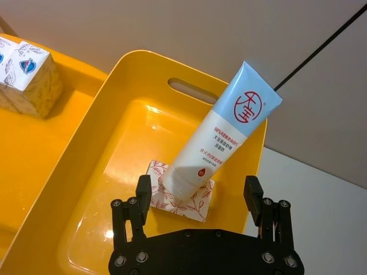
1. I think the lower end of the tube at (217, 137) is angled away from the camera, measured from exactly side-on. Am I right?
yep
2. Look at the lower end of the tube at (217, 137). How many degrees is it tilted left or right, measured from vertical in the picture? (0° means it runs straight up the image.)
left by 40°
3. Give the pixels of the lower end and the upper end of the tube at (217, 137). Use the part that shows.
(170, 194) and (266, 78)
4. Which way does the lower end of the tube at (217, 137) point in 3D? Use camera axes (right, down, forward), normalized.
(-0.49, 0.69, 0.54)
